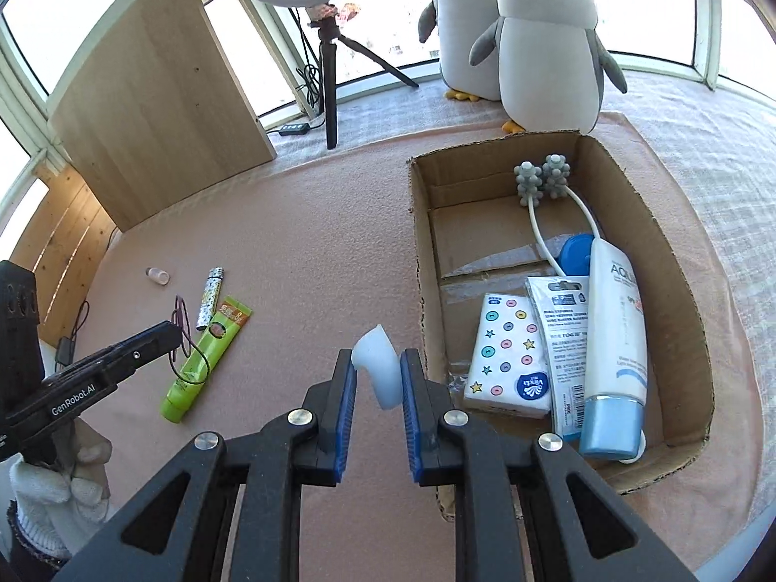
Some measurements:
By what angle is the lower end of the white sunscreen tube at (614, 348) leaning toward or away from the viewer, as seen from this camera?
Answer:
toward by 29 deg
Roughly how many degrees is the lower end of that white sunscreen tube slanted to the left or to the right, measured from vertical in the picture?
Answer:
left by 2 deg
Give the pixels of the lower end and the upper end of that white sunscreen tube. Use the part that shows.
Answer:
(601, 459) and (607, 236)
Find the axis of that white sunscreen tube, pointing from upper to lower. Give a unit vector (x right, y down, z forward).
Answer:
[-0.36, 0.80, -0.47]
